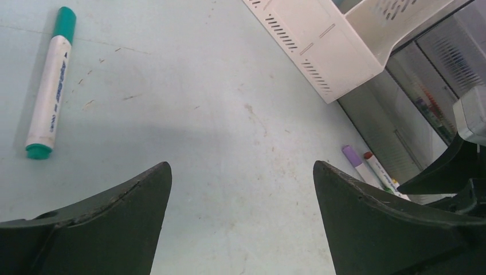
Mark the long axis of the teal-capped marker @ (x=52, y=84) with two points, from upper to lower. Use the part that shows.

(x=68, y=8) and (x=37, y=159)

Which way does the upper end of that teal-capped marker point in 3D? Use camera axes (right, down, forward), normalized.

x=-0.13, y=-0.91, z=0.39

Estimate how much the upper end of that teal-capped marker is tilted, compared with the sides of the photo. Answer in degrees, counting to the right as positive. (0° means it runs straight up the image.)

12

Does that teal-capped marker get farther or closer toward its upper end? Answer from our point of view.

farther

